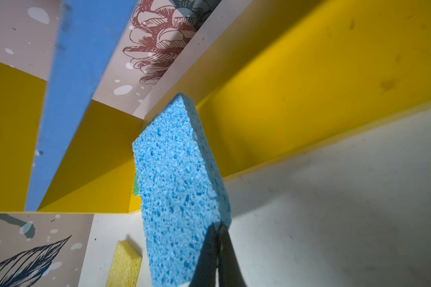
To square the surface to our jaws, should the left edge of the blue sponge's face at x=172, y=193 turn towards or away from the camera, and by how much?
turn it 35 degrees towards the camera
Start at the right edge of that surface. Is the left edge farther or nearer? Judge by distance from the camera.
farther
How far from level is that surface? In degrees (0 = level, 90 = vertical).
11 degrees
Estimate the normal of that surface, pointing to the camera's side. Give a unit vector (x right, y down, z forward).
(-0.57, -0.20, -0.79)
